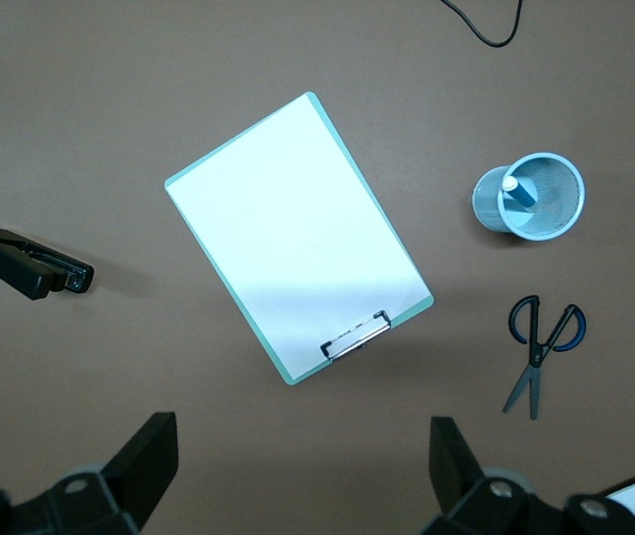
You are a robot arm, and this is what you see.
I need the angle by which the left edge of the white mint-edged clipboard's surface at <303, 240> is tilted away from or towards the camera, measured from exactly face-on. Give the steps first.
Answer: Normal (right, down, forward): [-0.07, 0.09, -0.99]
Result: 6° away
